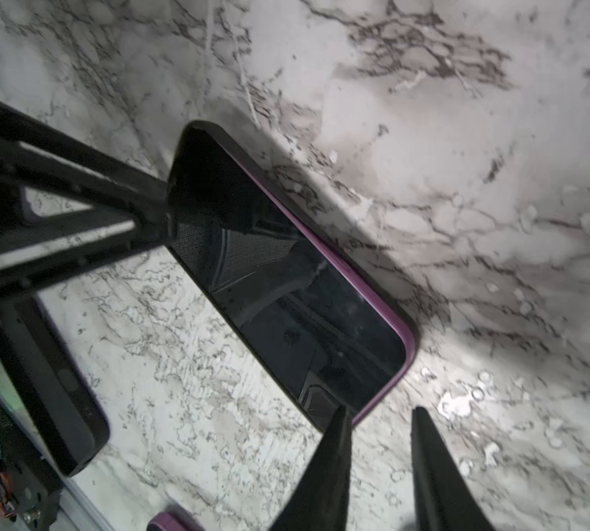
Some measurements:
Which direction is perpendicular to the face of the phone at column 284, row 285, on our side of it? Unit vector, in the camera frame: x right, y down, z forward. [-0.60, 0.18, -0.78]
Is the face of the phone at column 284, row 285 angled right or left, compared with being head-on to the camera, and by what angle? left by 40 deg
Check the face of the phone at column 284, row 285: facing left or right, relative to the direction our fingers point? left
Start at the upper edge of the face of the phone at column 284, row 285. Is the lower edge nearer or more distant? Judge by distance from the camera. more distant
